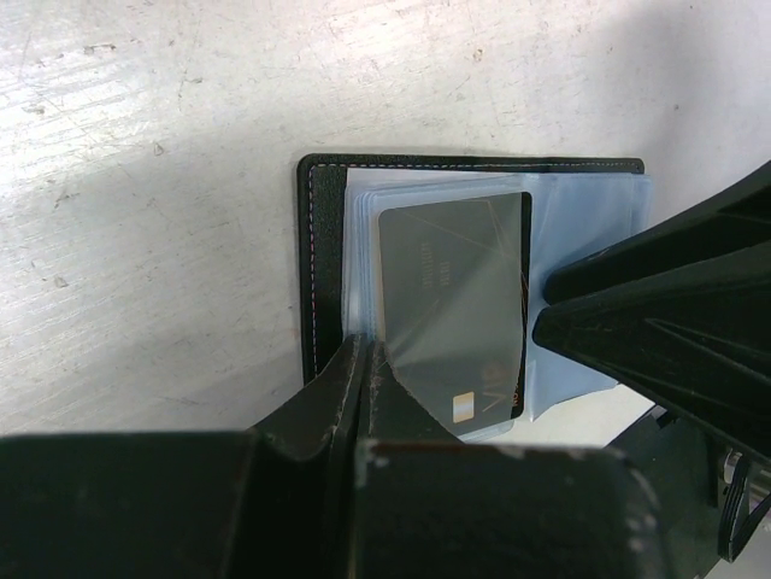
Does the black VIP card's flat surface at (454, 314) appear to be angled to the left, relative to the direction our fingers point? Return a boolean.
false
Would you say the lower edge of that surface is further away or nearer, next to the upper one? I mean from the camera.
further away
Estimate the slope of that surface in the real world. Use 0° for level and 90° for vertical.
3°
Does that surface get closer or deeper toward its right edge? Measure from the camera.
deeper
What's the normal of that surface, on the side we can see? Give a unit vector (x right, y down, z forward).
(0.44, 0.18, -0.88)
